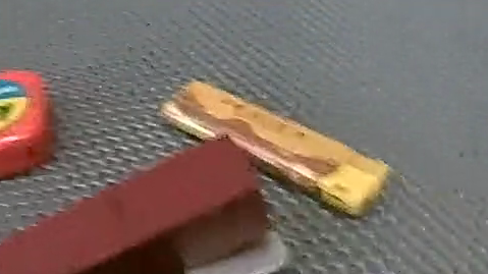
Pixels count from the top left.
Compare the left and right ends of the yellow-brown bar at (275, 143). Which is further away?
the left end
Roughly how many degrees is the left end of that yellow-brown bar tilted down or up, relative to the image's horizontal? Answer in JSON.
{"direction": "up", "degrees": 27}
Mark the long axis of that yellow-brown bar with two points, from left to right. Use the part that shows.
(168, 91) and (381, 198)
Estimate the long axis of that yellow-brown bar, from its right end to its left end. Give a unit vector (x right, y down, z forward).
(-0.82, -0.41, 0.41)
